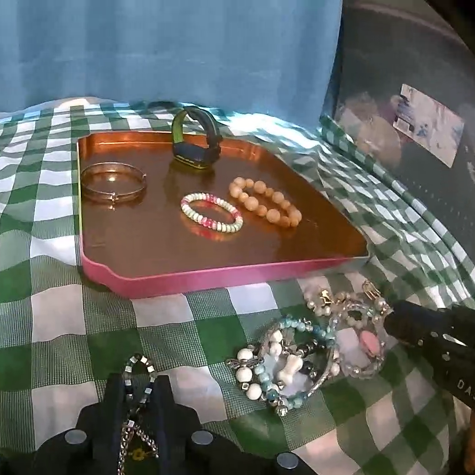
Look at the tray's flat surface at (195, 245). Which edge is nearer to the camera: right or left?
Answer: left
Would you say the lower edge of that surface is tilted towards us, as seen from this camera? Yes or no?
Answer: yes
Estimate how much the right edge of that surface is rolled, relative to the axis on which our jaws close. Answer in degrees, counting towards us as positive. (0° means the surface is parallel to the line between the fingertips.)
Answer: -1
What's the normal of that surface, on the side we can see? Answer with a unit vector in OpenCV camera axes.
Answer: x=0.29, y=-0.78, z=-0.56
